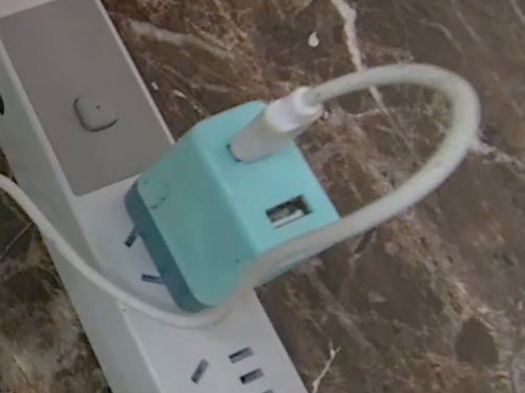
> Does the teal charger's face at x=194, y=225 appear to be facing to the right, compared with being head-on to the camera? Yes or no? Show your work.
Normal (right, down, forward): [-0.69, 0.30, -0.66]
Result: No.
